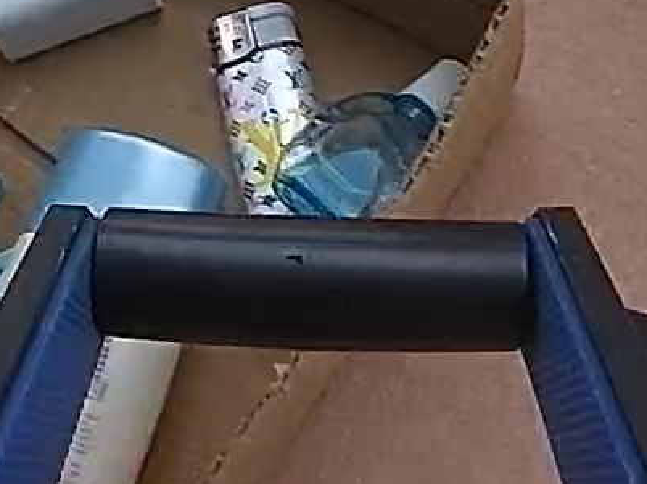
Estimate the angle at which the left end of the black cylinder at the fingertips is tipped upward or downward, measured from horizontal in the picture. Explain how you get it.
Ends: left (x=91, y=274); right (x=531, y=290)
Result: 2° up

